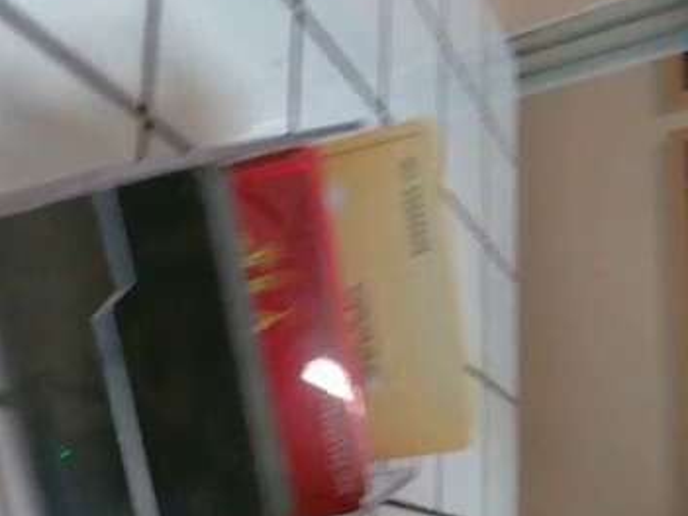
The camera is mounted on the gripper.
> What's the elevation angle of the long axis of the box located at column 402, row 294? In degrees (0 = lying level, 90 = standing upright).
0 degrees
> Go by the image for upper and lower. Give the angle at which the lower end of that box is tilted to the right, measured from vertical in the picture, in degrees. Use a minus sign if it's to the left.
8
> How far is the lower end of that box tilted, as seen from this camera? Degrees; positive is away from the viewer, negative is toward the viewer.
9
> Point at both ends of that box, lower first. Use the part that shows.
column 425, row 455 and column 377, row 128
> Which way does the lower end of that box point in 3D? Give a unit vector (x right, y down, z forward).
x=0.18, y=0.98, z=0.10
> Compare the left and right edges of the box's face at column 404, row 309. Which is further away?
right
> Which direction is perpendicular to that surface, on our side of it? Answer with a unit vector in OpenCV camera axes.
x=0.29, y=0.04, z=-0.96
